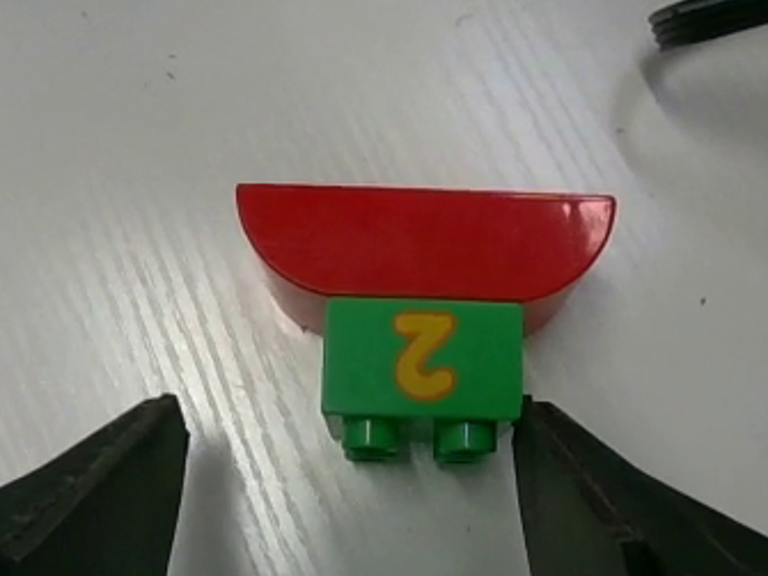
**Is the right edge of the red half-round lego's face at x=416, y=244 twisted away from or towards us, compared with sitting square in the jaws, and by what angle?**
towards by 1°

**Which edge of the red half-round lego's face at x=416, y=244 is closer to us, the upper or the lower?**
lower

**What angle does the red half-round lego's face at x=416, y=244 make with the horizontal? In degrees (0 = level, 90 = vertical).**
3°

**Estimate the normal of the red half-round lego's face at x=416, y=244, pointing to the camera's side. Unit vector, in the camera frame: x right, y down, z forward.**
[-0.02, -0.26, -0.97]

